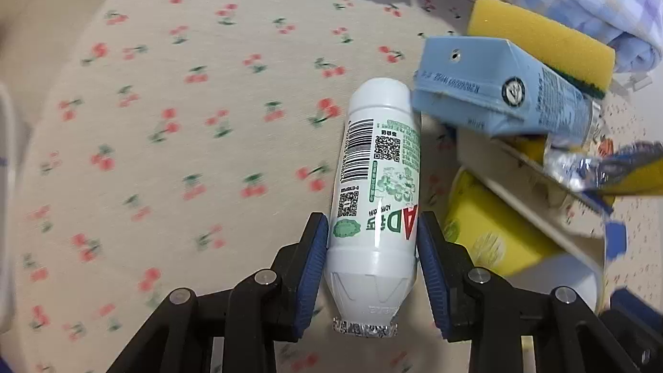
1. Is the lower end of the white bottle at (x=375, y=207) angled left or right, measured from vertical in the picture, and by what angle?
6° left
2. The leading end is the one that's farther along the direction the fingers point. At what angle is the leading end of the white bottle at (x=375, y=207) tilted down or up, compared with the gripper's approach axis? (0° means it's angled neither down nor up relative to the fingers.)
48° up
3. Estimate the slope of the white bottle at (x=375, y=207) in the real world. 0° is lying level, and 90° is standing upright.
4°
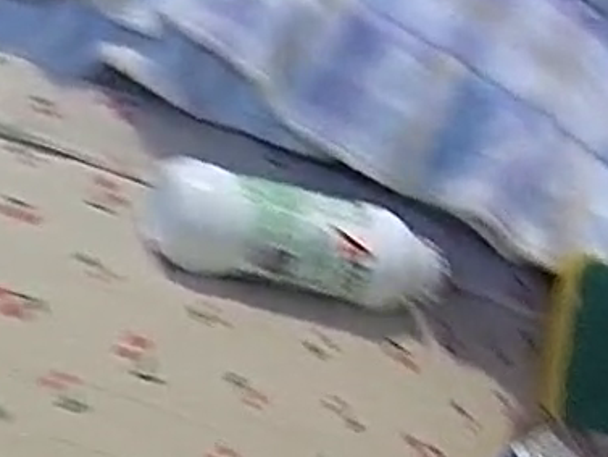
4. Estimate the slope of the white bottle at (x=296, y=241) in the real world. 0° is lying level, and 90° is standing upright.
3°
